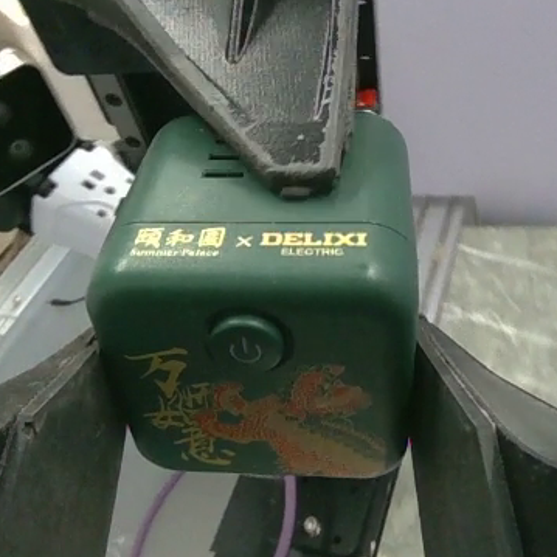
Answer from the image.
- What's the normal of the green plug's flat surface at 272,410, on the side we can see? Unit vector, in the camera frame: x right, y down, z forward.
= (-0.10, 0.64, -0.76)
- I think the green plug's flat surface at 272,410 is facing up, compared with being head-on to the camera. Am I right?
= no
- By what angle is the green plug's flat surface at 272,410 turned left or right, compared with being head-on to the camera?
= left by 10°
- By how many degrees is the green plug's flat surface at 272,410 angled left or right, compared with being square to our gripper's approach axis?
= left by 4°
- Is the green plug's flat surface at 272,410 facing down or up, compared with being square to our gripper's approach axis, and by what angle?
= up by 12°
